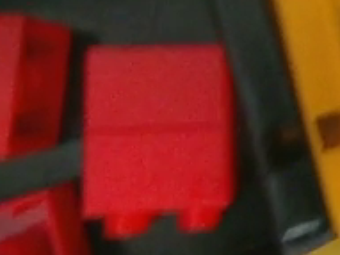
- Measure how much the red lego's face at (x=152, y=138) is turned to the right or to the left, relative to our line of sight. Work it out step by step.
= Normal (right, down, forward): (-0.19, 0.06, -0.98)
Result: Left by 12°
